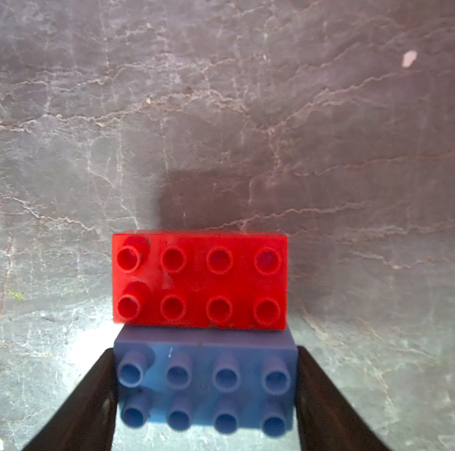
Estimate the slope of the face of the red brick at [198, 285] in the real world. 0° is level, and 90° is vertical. 2°
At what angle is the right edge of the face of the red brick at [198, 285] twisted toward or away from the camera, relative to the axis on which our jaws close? 4° toward the camera
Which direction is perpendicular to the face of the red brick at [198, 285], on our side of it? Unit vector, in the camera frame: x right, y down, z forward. [0.01, 0.04, -1.00]
